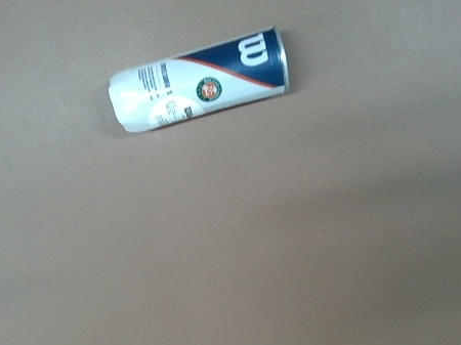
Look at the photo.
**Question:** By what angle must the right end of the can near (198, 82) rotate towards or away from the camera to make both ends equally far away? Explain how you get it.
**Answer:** Ends: right (285, 56); left (113, 108)
Axis, left to right (right, down, forward): (0.97, -0.26, -0.05)
Result: Turn it away from the camera by 4 degrees.

